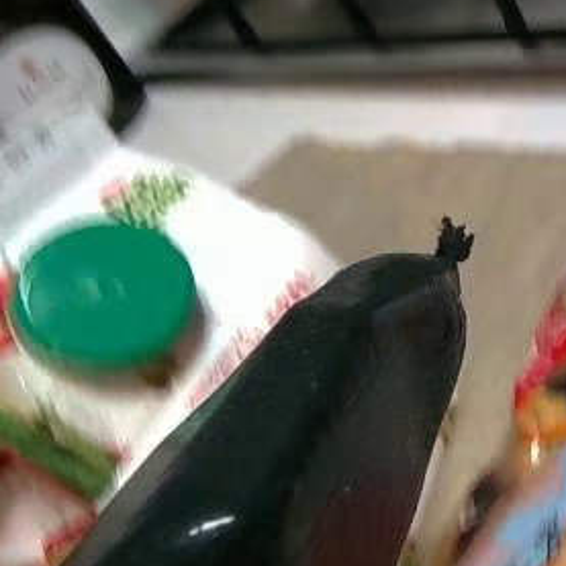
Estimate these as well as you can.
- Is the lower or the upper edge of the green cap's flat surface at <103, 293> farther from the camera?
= The upper edge
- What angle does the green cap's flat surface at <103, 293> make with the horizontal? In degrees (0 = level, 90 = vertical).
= 46 deg
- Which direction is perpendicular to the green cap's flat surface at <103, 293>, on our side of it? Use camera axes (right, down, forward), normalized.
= [0.10, -0.49, -0.86]
